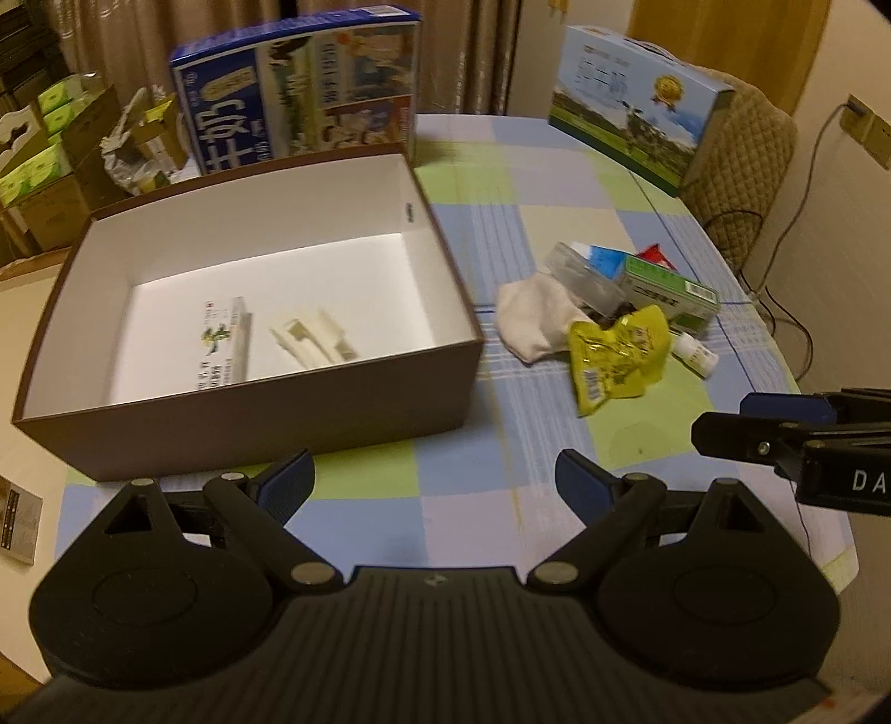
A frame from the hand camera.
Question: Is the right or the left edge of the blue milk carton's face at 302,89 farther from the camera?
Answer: right

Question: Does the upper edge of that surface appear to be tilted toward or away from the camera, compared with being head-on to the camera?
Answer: toward

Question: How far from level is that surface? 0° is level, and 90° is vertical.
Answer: 89°

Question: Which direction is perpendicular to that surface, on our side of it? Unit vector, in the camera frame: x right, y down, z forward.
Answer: (0.43, 0.78, -0.45)

